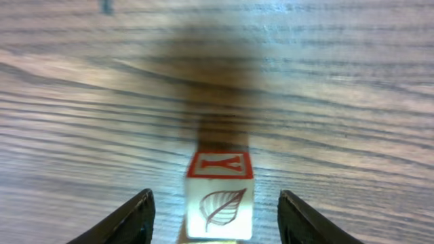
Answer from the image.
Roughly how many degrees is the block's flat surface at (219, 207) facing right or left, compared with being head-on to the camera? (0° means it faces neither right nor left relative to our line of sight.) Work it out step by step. Normal (right, down, forward): (-0.05, 0.25, -0.97)
Result: left by 3°
